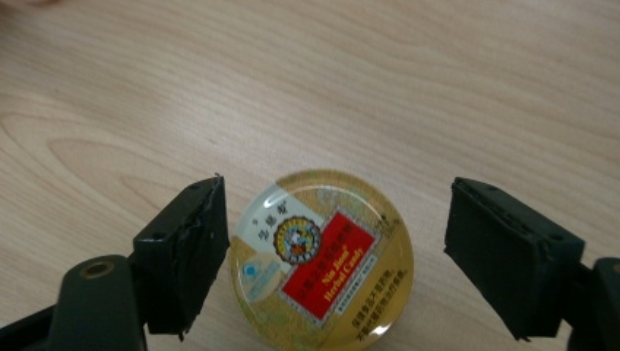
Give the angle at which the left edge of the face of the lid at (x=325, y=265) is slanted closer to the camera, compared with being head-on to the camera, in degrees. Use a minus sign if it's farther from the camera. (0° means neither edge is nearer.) 7
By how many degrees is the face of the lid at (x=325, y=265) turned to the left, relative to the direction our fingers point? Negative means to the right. -5
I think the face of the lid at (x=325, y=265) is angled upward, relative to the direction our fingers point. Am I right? yep
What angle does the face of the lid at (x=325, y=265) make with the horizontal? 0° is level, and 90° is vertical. 2 degrees
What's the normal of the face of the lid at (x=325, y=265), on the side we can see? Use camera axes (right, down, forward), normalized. [0.08, -0.21, -0.97]
